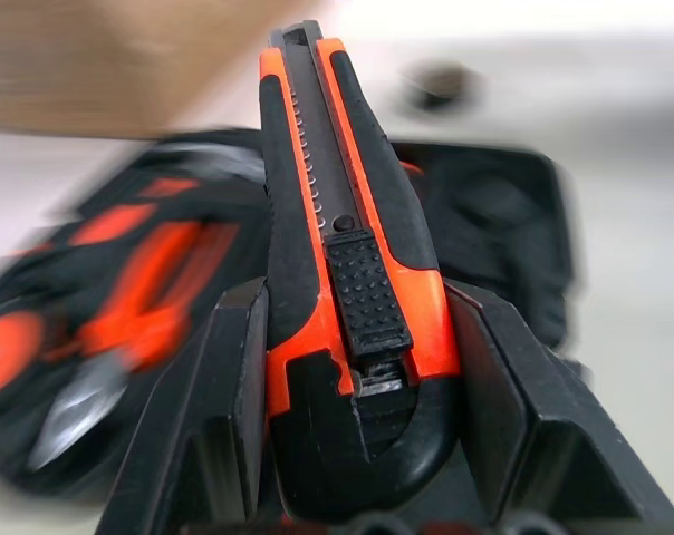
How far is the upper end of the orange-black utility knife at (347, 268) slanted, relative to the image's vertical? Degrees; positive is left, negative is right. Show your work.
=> Ends: upper (310, 20); lower (383, 517)
Result: 8
